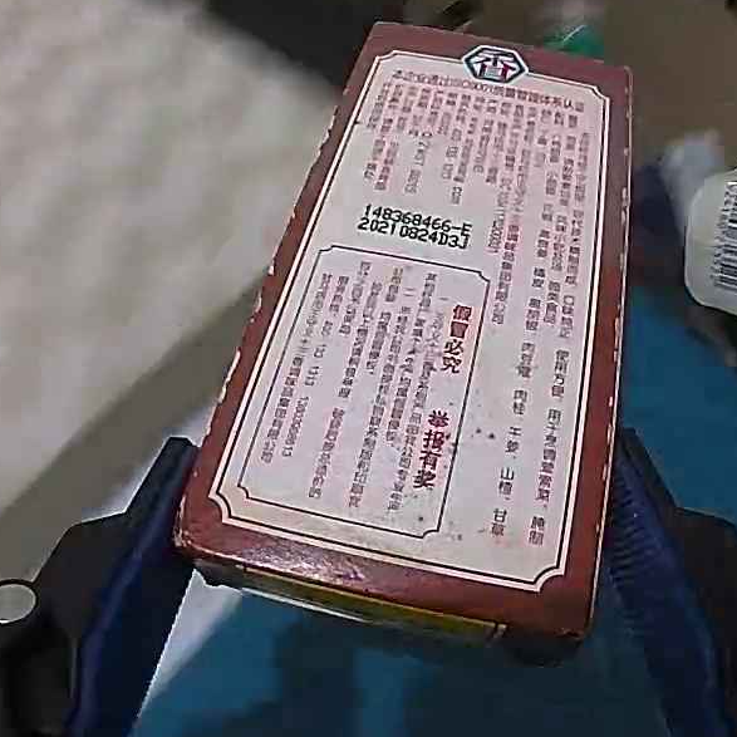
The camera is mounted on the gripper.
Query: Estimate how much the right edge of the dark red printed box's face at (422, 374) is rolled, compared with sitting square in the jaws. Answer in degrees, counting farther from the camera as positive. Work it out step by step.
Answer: Normal (right, down, forward): [-0.06, -0.48, -0.88]
Line between the fingertips: [1.00, 0.01, -0.03]
Result: -2
